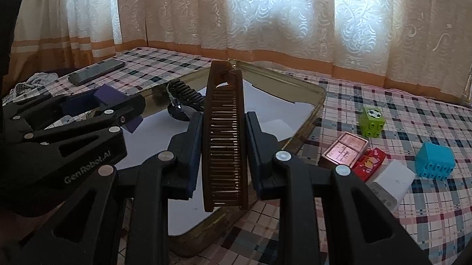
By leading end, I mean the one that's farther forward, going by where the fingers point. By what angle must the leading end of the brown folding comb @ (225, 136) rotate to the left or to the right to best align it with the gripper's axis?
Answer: turn it 1° to the right
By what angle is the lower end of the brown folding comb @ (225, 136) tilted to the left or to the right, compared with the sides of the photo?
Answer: 1° to the right
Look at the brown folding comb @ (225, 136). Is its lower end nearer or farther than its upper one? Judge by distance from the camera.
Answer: nearer
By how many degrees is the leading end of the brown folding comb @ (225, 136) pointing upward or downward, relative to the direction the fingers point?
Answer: 36° upward
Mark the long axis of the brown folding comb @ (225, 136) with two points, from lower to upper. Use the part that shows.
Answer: (226, 211) and (223, 60)
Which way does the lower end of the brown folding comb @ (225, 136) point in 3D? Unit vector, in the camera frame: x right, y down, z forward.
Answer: (0.04, 0.94, -0.35)
